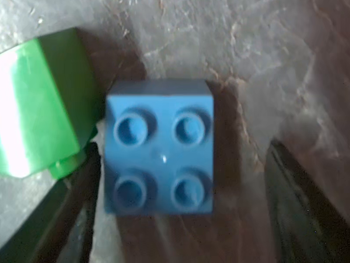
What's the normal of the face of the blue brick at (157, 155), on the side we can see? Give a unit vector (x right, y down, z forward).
x=0.04, y=0.34, z=-0.94
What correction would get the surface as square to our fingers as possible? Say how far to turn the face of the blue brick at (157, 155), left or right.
Turn it 3 deg left.
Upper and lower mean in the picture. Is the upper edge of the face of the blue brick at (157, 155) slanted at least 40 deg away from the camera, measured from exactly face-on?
No.
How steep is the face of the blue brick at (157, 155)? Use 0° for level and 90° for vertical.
2 deg.
